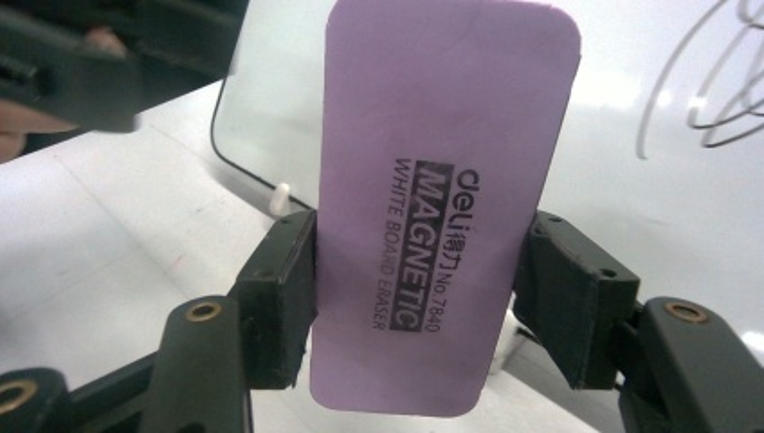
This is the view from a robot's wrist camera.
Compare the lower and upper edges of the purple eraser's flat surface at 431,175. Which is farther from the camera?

The lower edge

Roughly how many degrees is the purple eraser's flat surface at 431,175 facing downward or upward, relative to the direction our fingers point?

0 deg

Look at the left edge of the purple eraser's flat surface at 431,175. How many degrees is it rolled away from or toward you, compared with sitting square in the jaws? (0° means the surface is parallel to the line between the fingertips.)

Away from me by 5 deg

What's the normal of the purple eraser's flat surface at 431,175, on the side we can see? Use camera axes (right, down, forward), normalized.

[-0.09, 0.31, -0.95]

